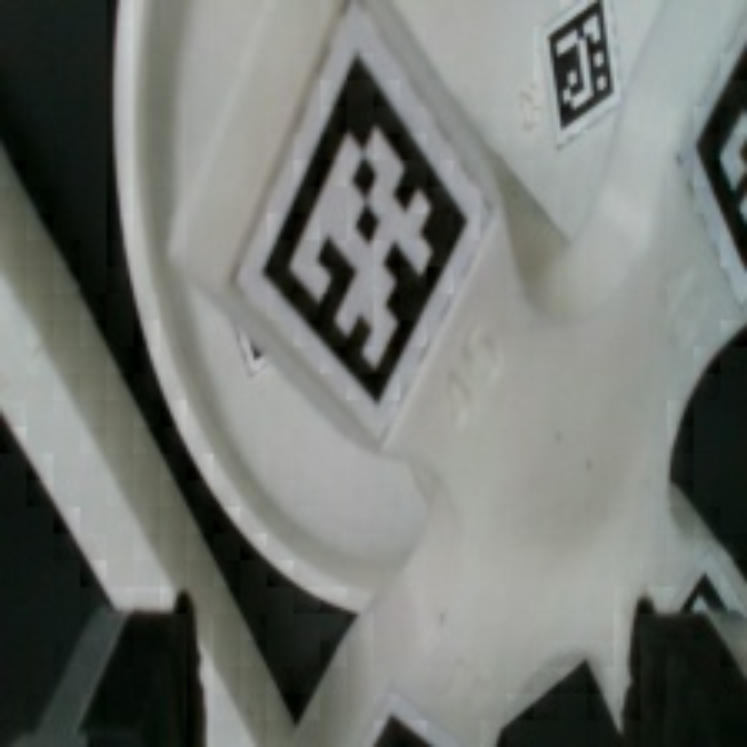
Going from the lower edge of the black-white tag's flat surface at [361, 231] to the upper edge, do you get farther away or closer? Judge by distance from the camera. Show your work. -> Normal (right, down, forward): x=0.22, y=0.46, z=-0.86
Result: closer
